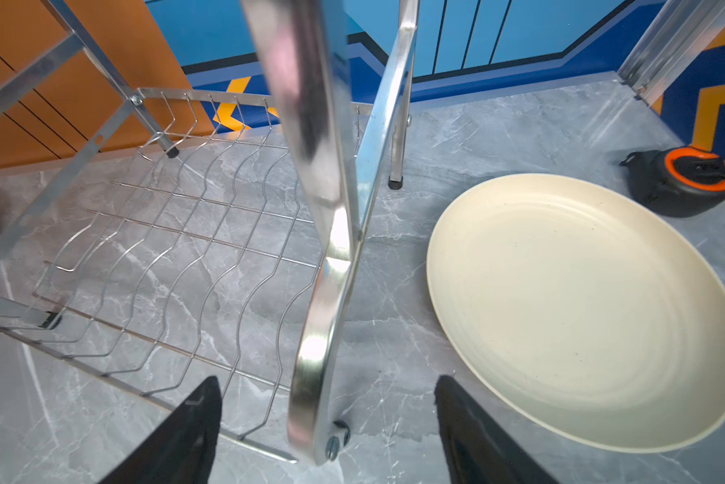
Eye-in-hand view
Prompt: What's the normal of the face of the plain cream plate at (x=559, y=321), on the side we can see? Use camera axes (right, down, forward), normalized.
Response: (-0.02, -0.45, -0.89)

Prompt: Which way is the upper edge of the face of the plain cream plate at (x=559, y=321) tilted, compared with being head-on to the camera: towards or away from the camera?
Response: Away from the camera

